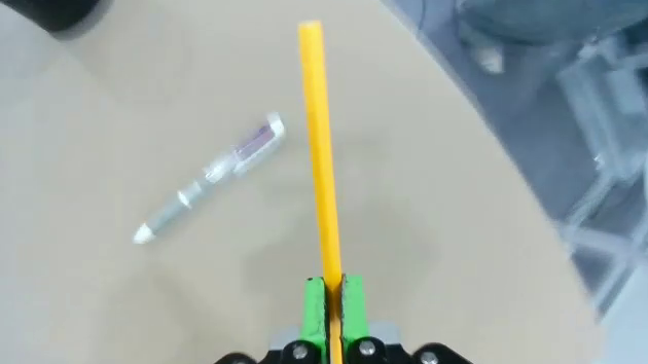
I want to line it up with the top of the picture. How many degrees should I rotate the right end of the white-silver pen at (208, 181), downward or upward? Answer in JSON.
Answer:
{"turn": "down", "degrees": 37}
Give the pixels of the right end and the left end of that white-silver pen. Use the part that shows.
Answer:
(286, 125) and (133, 241)
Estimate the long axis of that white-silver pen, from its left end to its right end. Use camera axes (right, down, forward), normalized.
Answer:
x=0.80, y=-0.58, z=0.13
